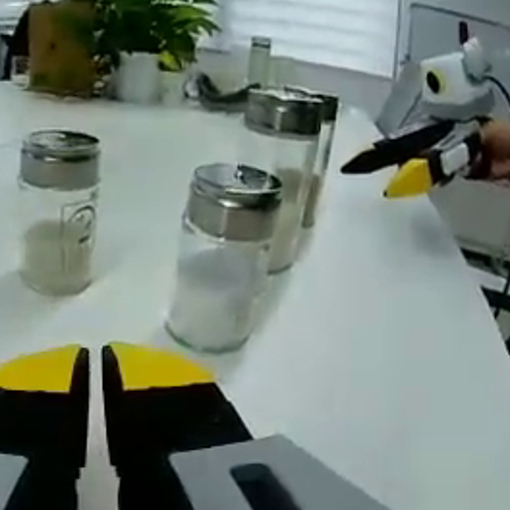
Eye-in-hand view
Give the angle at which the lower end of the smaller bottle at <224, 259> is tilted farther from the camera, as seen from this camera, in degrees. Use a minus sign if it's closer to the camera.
26

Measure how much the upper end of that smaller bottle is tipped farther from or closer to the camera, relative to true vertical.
3° farther

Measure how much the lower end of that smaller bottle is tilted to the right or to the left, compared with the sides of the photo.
11° left

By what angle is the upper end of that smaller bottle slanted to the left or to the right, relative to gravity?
1° left

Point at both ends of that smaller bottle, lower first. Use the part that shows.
<203, 352> and <241, 164>

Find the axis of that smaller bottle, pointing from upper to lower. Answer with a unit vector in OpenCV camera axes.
[-0.19, 0.90, 0.39]

